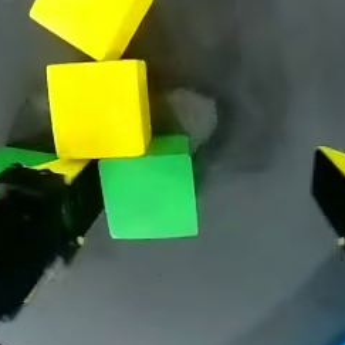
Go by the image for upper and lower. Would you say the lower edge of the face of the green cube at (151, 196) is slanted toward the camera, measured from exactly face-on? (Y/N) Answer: N
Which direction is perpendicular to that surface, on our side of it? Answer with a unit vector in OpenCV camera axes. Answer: [-0.02, 0.32, -0.95]
